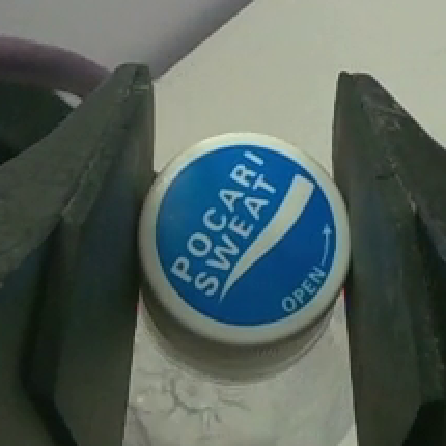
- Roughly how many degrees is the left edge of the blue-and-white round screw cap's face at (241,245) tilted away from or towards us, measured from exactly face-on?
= Away from us by 4°
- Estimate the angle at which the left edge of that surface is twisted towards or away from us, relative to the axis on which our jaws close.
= Away from us by 3°
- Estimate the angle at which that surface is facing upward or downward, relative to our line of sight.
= Upward by 12°
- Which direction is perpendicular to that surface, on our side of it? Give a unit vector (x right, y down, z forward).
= [-0.09, -0.23, -0.97]
